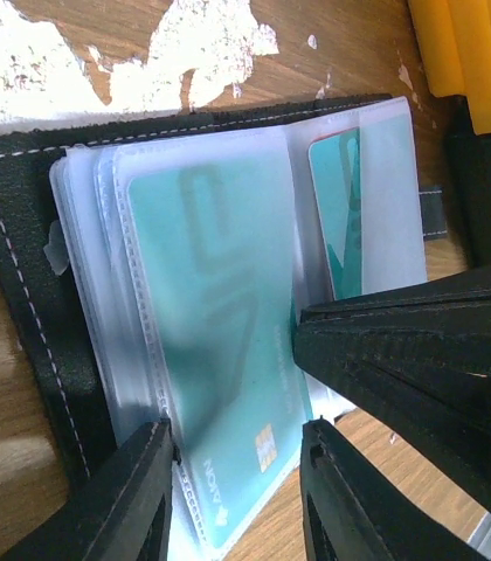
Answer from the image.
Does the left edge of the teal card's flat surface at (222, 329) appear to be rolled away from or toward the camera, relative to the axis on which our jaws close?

Toward the camera

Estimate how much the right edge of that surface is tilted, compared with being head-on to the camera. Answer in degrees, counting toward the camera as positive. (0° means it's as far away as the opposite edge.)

-50

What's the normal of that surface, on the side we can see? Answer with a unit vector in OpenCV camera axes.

x=0.79, y=0.05, z=-0.61

